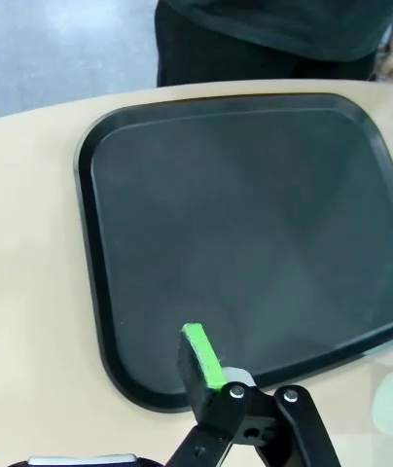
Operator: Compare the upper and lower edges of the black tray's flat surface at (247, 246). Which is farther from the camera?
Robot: Upper
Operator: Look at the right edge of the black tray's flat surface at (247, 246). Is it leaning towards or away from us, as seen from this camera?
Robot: Away
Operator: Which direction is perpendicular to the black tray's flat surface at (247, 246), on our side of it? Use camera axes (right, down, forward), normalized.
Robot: x=0.21, y=-0.26, z=-0.94
